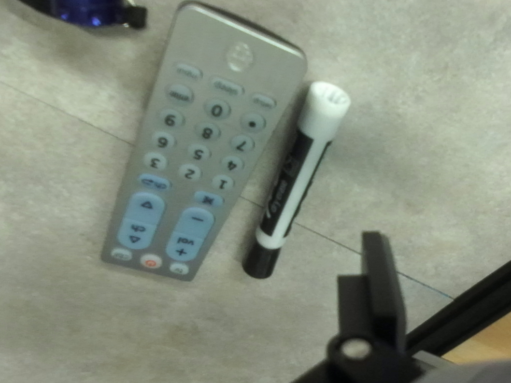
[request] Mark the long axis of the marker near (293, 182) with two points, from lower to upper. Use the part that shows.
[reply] (253, 277) and (334, 85)
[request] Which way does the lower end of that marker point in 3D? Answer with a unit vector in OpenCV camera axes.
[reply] (-0.26, 0.71, 0.65)
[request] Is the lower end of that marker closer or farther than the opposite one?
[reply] Farther
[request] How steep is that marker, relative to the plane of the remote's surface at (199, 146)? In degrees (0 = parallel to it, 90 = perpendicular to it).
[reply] 2°
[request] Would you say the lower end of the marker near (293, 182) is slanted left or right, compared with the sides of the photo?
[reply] Left
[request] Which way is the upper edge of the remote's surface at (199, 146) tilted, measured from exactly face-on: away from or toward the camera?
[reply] Toward the camera
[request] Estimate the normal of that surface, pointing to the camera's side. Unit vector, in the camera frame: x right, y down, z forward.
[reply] (-0.07, 0.69, -0.72)
